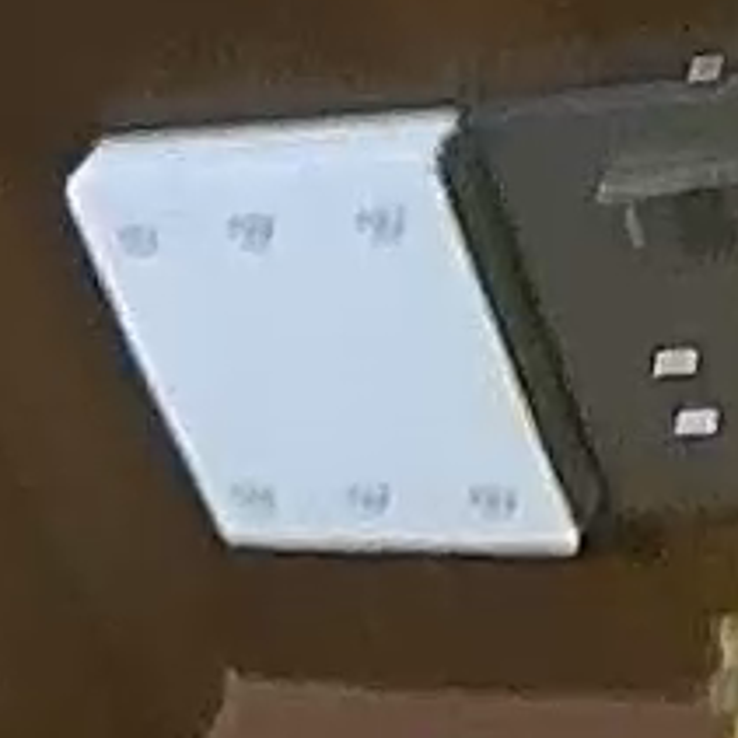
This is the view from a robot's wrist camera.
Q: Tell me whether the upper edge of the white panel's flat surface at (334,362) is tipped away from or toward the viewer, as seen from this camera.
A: toward
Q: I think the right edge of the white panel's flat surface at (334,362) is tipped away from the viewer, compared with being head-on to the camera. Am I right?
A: nope
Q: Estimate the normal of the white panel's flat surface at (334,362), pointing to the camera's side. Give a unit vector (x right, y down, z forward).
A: x=-0.43, y=0.59, z=-0.68
